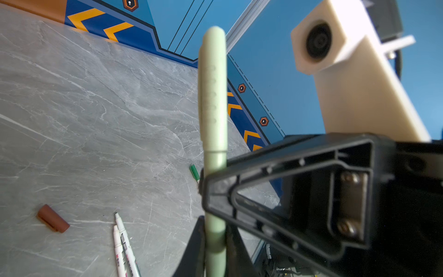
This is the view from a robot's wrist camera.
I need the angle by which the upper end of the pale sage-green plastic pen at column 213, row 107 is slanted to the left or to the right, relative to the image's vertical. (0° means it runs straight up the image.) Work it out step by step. Ends: upper column 209, row 26; lower column 216, row 177
Result: 2° left
